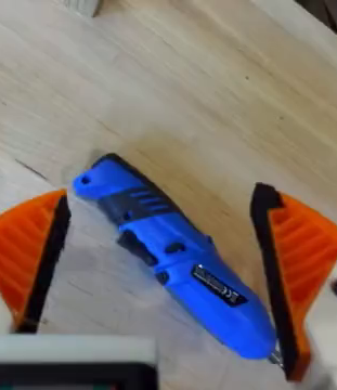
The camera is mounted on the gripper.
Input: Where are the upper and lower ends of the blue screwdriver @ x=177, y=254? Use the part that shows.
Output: x=93, y=161 and x=270, y=357
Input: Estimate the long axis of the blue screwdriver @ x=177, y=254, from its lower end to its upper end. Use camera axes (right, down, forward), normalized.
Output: x=-0.67, y=-0.74, z=0.01
